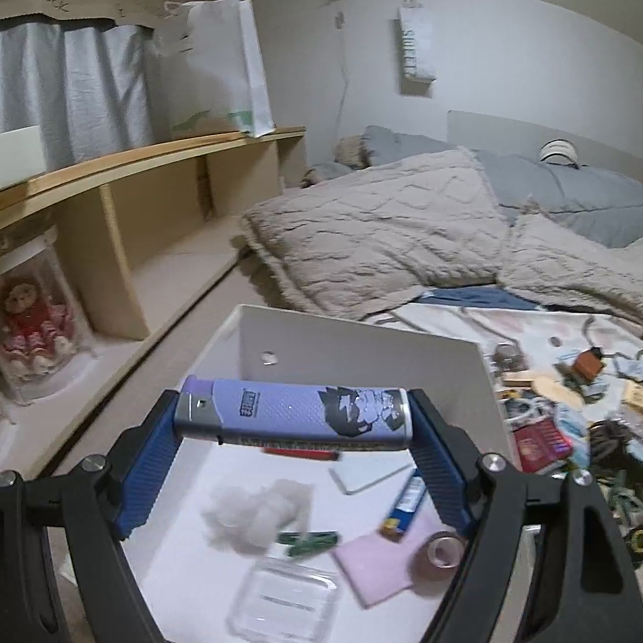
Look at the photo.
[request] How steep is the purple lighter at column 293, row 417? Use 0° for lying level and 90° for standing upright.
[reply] 1 degree
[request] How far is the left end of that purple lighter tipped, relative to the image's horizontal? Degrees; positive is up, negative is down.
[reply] 3
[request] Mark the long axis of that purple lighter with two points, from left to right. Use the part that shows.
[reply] column 175, row 405 and column 412, row 419
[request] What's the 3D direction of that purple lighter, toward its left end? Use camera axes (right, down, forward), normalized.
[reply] (-1.00, -0.05, -0.05)
